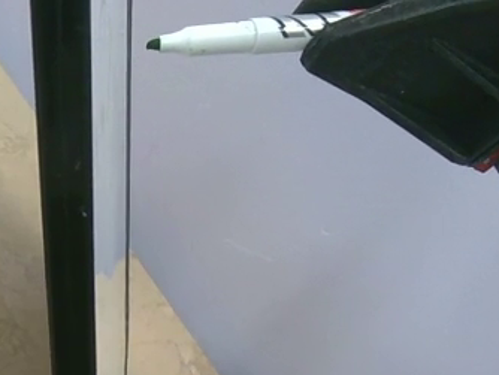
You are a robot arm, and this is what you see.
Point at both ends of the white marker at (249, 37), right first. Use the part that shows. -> (359, 27) and (147, 46)
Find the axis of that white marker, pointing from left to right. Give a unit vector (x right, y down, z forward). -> [0.90, -0.11, 0.43]
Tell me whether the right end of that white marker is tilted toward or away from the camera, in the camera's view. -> Away.
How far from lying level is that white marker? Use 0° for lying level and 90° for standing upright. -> 43 deg.
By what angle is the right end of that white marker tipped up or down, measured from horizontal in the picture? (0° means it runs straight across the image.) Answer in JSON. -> {"direction": "up", "degrees": 5}
